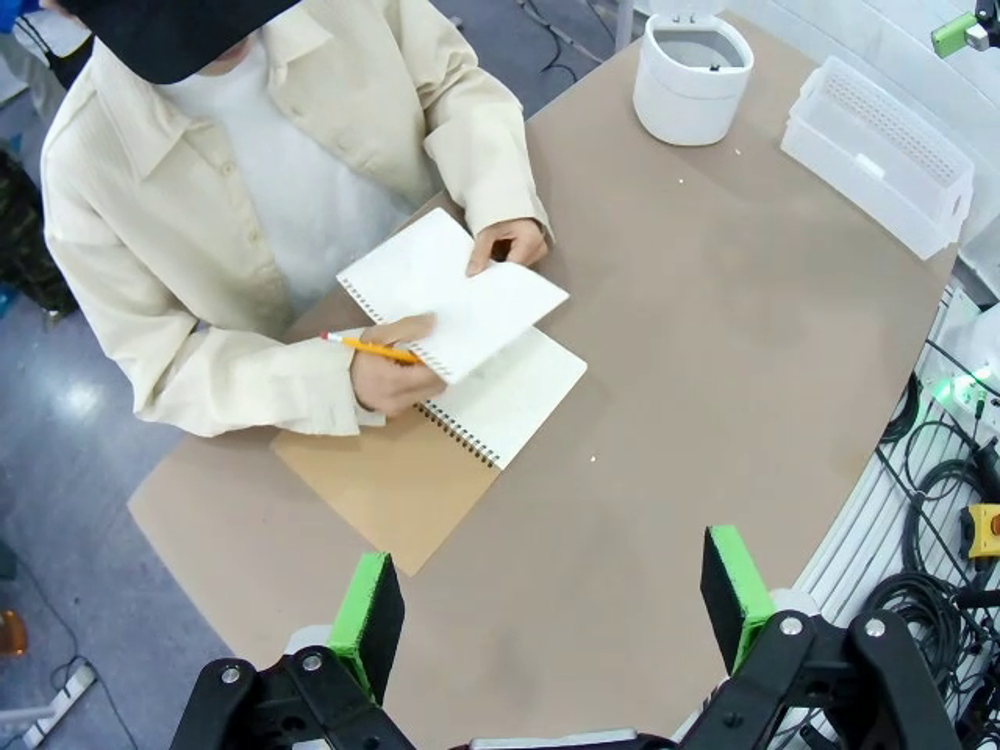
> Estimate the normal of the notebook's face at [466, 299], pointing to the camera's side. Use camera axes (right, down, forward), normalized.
[-0.09, -0.51, -0.86]
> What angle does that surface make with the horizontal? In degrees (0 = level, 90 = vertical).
12°
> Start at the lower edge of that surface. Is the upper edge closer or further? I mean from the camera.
further
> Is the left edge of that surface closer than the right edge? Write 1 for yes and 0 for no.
0
